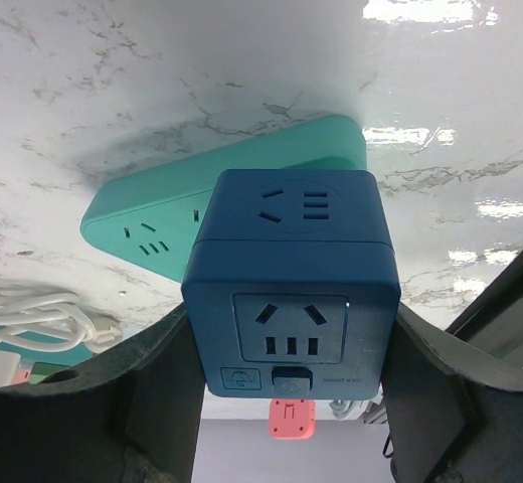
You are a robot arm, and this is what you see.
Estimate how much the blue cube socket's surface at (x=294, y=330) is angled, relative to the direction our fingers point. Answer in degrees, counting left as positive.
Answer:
2
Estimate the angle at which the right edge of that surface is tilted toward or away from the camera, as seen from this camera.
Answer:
toward the camera by 3°
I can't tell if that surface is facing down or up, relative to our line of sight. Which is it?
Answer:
down
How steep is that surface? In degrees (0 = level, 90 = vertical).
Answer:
22°
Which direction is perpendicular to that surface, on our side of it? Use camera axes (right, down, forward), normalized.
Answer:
x=-0.10, y=0.59, z=-0.80
